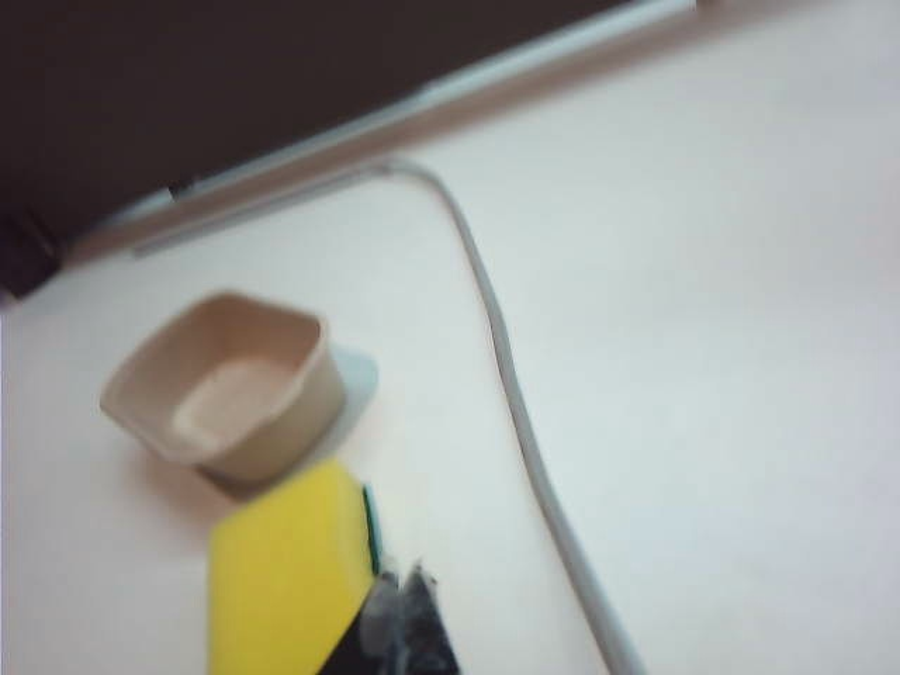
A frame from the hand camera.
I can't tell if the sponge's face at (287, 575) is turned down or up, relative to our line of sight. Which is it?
up
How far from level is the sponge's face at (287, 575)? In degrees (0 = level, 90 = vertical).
2°
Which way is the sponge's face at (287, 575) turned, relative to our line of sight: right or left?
left
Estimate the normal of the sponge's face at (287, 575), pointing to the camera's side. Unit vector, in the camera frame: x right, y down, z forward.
(-0.46, -0.70, -0.54)
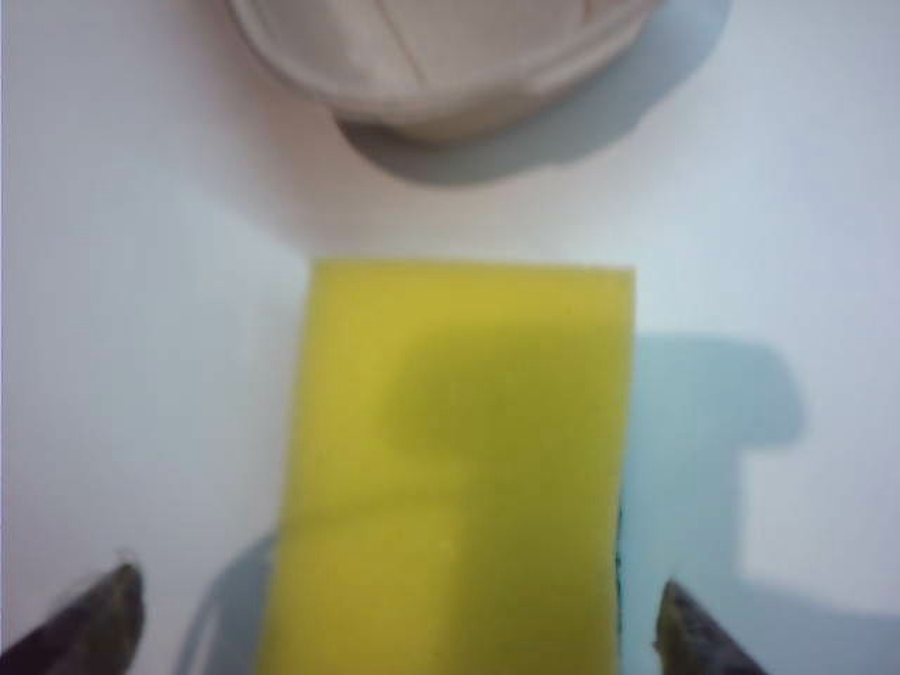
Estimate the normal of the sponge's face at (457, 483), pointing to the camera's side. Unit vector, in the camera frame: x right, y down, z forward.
(-0.23, -0.26, -0.94)
